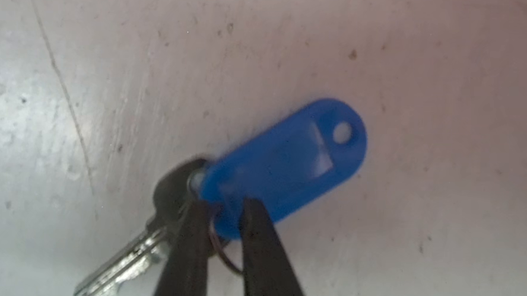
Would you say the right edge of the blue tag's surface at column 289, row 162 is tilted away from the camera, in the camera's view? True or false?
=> True.
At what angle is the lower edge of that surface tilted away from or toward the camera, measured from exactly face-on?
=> Away by 20 degrees.
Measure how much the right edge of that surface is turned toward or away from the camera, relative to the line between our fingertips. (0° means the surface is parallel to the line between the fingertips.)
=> Away by 6 degrees.
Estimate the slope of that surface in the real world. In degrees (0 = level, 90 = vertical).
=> 8 degrees.
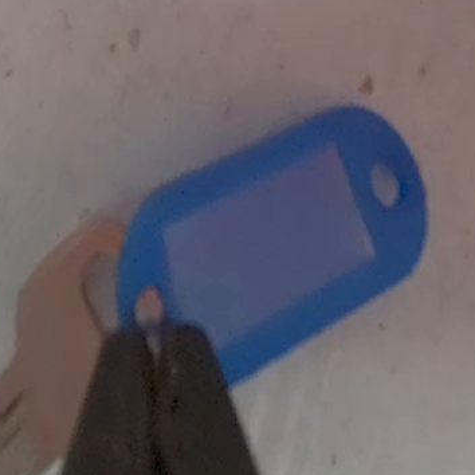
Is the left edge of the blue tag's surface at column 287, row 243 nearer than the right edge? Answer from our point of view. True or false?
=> True.
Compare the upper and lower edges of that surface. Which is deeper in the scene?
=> Lower.
